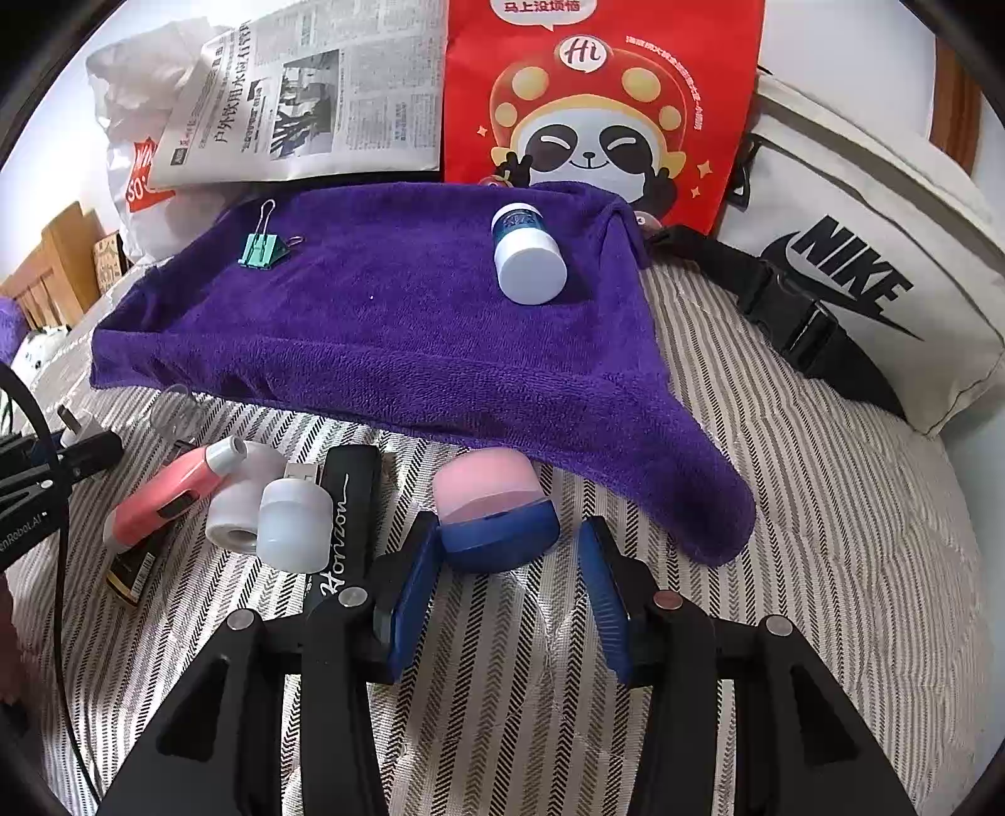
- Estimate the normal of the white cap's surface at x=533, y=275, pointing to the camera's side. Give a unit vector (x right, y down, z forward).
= [0.09, 0.70, -0.71]
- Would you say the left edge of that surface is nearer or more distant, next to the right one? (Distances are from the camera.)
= Nearer
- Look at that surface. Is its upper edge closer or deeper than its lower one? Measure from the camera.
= Closer
